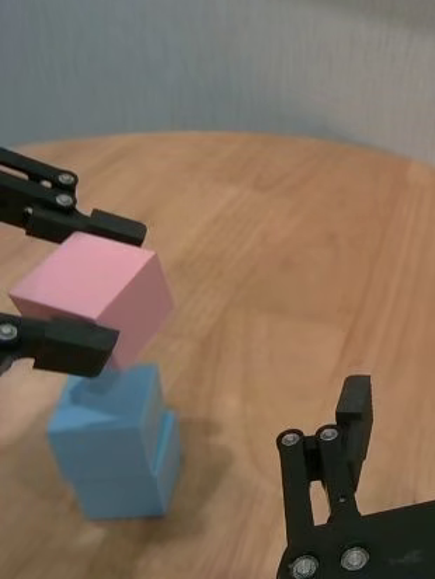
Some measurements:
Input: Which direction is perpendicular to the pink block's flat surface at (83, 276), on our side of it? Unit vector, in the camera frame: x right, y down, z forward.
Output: (-0.17, -0.62, -0.76)
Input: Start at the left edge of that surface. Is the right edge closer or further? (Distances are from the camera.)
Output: closer
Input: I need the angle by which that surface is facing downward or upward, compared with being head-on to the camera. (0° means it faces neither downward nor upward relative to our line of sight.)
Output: up by 42°
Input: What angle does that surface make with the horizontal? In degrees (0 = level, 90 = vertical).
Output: 12°
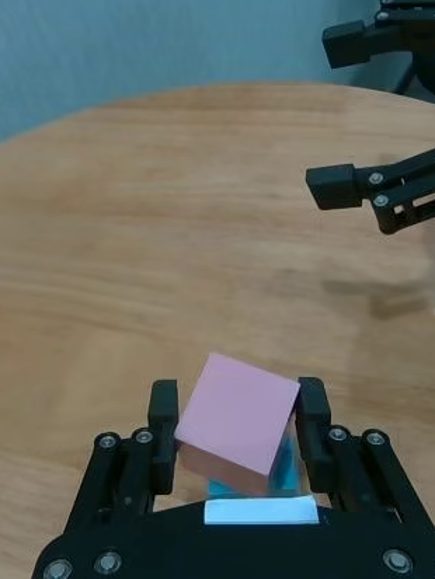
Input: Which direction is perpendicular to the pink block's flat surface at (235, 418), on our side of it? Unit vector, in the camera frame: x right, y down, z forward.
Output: (-0.01, -0.55, -0.83)
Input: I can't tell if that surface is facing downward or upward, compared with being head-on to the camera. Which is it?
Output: up
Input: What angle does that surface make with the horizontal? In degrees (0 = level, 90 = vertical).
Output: 10°
